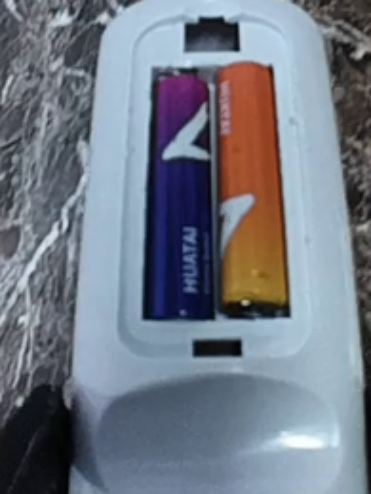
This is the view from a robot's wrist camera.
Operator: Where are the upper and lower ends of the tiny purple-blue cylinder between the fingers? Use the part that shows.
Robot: (184, 74) and (176, 318)
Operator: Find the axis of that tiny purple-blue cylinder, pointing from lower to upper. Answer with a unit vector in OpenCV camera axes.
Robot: [0.02, -0.94, 0.34]
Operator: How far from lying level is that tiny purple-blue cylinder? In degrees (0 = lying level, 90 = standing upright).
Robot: 12 deg.
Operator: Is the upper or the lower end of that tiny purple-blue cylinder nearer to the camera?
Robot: Lower.
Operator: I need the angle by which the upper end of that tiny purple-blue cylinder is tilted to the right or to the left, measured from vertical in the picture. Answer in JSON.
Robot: {"direction": "right", "degrees": 2}
